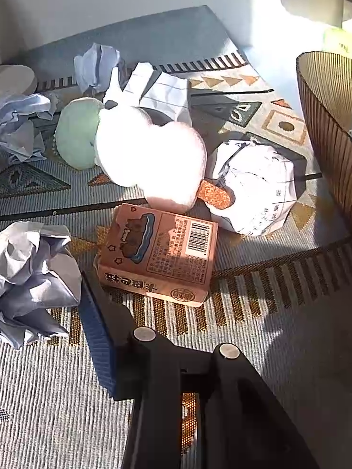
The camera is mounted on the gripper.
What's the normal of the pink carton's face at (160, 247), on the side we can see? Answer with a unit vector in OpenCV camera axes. (0.11, -0.56, -0.82)
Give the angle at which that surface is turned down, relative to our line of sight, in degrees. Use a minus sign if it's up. -32
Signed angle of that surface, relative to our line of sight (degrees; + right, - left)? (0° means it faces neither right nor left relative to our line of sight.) 5
